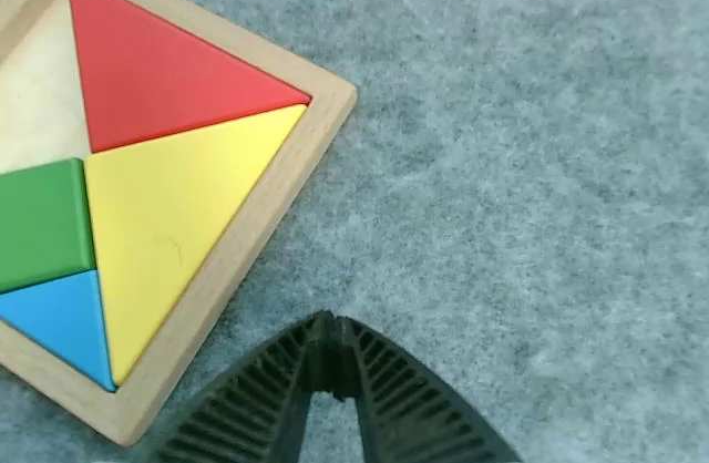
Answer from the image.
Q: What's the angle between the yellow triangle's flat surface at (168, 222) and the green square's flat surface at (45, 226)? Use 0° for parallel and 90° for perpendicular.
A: 1°
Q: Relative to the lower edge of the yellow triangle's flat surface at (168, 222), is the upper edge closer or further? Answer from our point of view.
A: Further
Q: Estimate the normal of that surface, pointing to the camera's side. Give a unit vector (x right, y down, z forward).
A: (-0.04, -0.26, -0.97)
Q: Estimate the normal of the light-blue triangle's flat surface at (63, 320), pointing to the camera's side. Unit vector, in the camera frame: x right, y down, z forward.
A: (-0.06, -0.24, -0.97)
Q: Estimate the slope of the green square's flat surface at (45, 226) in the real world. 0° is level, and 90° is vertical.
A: 1°
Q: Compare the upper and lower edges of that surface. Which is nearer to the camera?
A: Lower
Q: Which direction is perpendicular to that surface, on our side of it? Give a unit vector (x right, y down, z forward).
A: (-0.05, -0.26, -0.97)
